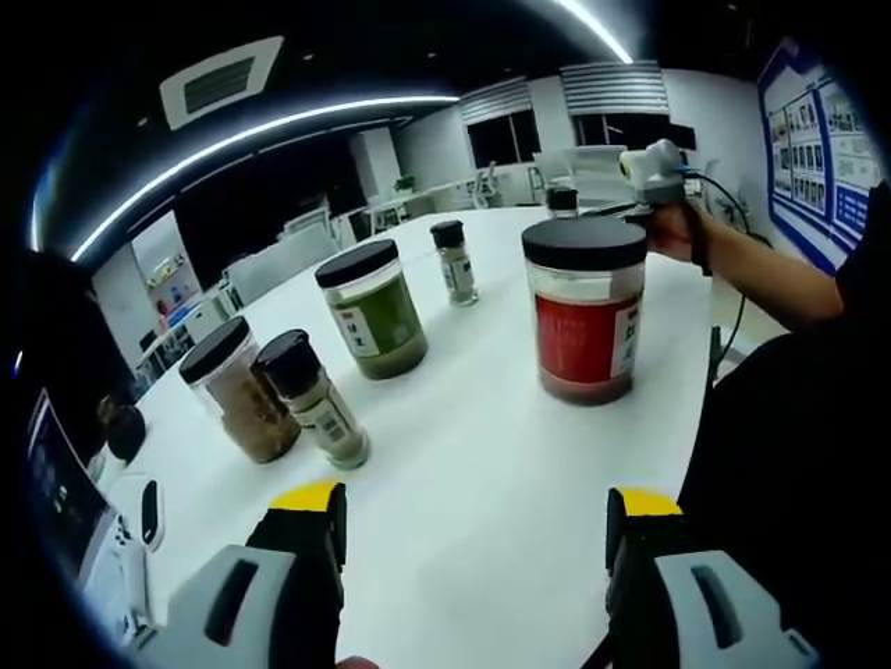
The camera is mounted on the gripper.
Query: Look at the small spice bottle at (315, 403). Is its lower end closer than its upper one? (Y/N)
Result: N
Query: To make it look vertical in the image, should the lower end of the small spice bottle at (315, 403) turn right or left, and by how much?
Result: turn it 34 degrees left
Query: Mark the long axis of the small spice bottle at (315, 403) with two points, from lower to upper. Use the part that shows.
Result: (361, 464) and (275, 338)
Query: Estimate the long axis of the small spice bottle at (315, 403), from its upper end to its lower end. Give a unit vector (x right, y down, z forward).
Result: x=0.26, y=0.83, z=0.49
